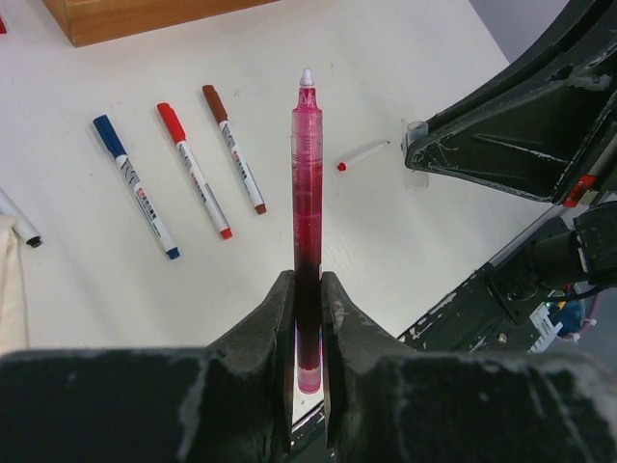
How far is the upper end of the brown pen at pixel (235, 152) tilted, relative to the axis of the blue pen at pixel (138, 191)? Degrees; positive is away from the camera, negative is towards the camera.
3
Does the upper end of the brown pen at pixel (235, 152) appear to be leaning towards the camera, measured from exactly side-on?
No.
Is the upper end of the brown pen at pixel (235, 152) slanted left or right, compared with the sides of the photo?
Left.
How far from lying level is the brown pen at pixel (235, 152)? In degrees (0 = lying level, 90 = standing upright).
0 deg.
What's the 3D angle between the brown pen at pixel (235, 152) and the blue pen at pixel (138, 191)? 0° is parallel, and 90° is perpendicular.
6 deg.
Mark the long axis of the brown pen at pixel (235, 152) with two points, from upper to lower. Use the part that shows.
(206, 85) and (262, 214)
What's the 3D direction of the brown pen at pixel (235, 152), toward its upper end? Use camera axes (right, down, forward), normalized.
[-0.41, -0.91, 0.12]
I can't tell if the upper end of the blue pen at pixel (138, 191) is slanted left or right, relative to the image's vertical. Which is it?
Left.
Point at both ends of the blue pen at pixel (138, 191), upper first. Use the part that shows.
(99, 117) and (175, 258)
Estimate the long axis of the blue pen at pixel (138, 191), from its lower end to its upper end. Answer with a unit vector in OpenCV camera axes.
[-0.50, -0.87, 0.07]
